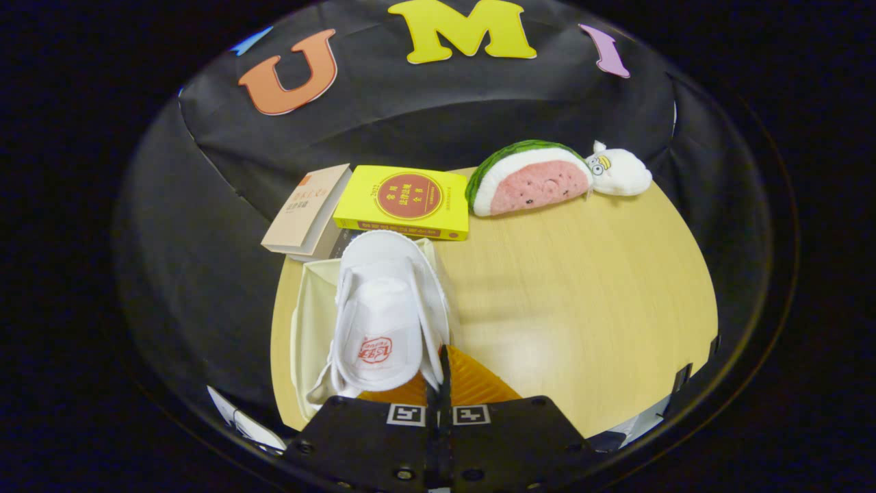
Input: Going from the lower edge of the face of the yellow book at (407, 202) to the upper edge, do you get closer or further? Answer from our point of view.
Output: Further.
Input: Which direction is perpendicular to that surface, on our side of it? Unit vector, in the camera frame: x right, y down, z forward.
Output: x=0.11, y=-0.44, z=-0.89
